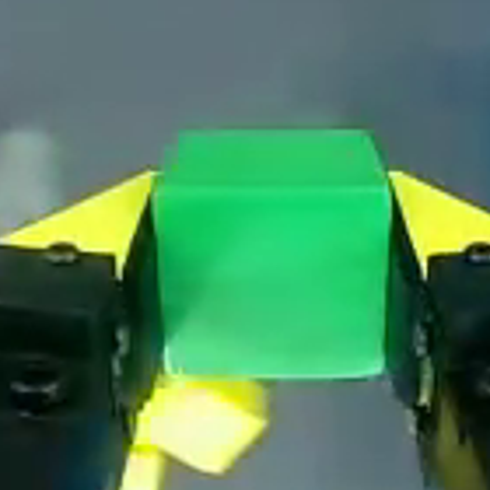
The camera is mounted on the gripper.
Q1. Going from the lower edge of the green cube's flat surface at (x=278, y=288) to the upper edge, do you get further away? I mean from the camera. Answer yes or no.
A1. no

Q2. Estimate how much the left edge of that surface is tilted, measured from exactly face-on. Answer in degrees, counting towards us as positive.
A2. -3

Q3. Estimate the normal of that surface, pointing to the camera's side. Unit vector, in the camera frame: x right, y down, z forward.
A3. [-0.10, 0.38, -0.92]

